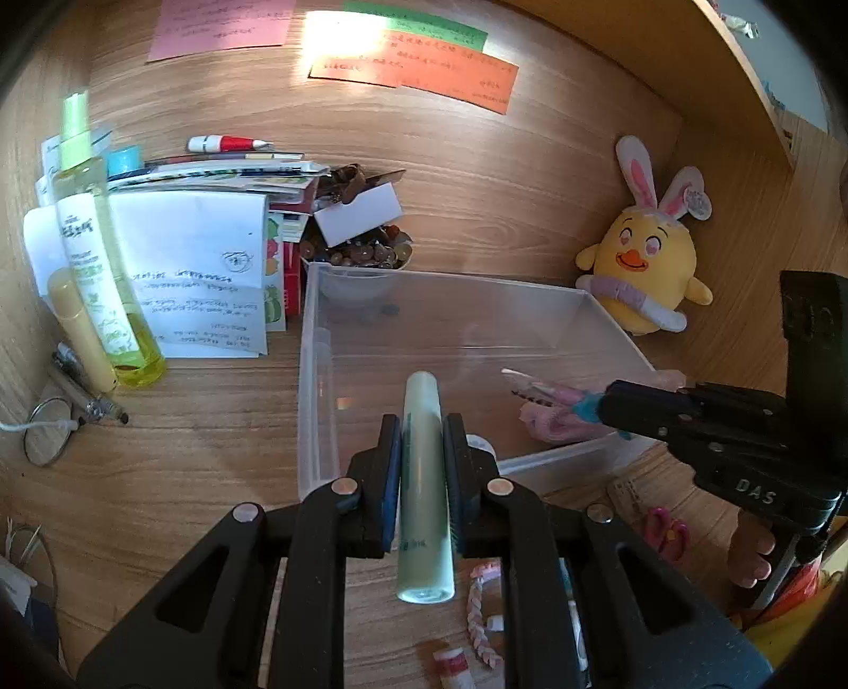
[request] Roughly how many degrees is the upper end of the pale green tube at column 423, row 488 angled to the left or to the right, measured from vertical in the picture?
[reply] 1° to the left.
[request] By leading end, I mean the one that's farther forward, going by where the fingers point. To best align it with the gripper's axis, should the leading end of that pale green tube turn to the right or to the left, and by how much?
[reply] Turn it 1° to the right.
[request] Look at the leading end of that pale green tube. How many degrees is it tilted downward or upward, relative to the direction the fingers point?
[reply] 17° upward.
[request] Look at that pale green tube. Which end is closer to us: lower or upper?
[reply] The lower end.
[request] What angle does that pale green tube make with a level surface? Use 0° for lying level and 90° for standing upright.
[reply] 9°.
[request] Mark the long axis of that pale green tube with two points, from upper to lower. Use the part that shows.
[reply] column 421, row 371 and column 426, row 603
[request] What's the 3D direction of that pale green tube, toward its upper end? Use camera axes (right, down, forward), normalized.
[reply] x=-0.02, y=-0.54, z=0.84
